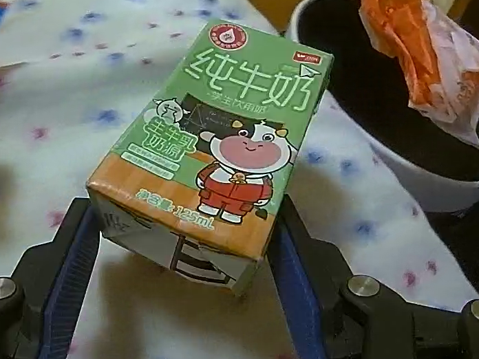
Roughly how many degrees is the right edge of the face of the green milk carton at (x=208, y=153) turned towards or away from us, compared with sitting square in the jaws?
towards us by 1 degree
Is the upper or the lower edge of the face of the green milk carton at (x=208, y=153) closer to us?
the lower edge
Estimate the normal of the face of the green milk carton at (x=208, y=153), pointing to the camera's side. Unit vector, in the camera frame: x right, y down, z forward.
(0.10, -0.57, -0.82)
